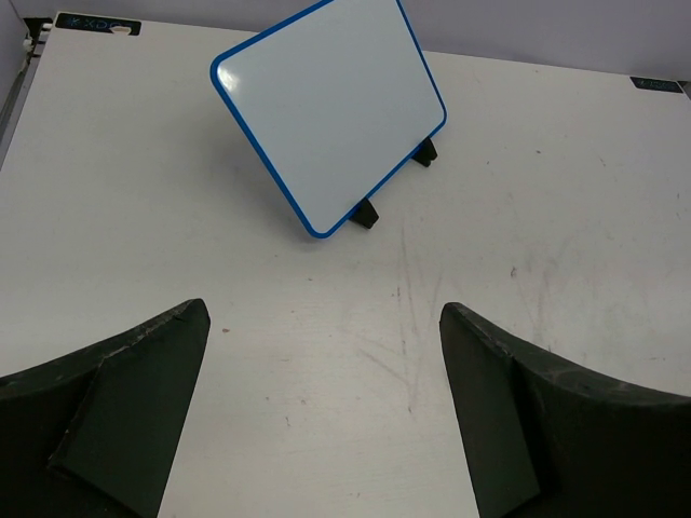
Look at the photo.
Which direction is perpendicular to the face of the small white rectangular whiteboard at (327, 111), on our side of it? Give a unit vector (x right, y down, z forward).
(0.63, 0.02, -0.77)
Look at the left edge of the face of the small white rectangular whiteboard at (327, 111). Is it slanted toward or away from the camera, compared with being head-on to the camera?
Toward.
